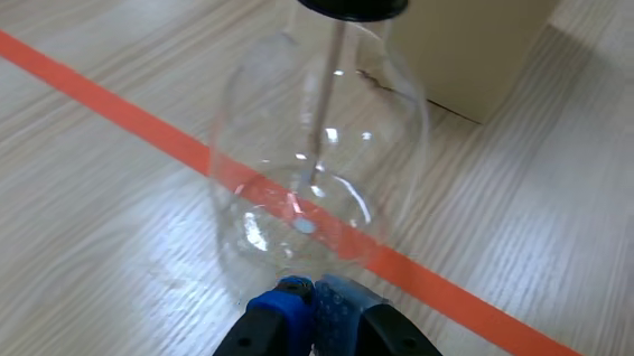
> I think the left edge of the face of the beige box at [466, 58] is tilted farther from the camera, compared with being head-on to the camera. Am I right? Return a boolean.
True
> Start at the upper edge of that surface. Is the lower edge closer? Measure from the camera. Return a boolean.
False
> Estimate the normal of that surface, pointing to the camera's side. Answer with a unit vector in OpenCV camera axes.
x=-0.46, y=0.56, z=-0.69
